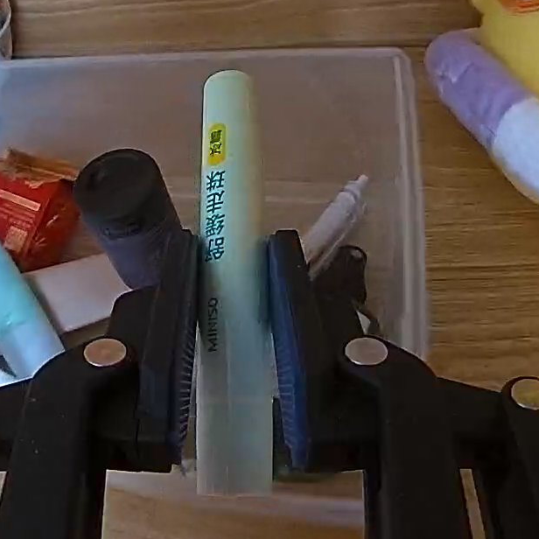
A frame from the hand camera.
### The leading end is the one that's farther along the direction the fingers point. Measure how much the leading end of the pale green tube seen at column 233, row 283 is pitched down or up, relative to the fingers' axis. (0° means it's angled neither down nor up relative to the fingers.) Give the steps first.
Ends: upper column 229, row 70; lower column 236, row 494
Axis, lower to upper (right, down, forward): x=-0.05, y=-0.94, z=0.33
Fingers: x=-0.08, y=-0.52, z=0.85
Result: 39 degrees up

